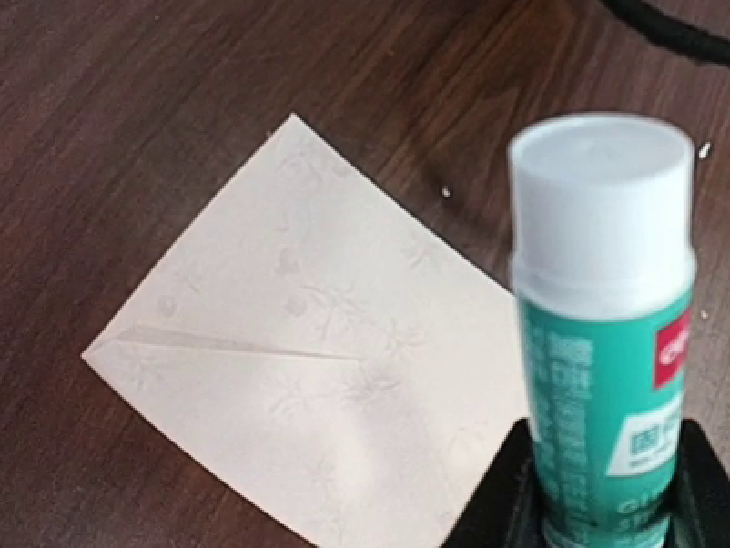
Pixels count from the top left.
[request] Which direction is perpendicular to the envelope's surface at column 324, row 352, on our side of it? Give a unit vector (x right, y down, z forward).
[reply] x=0.12, y=-0.16, z=-0.98
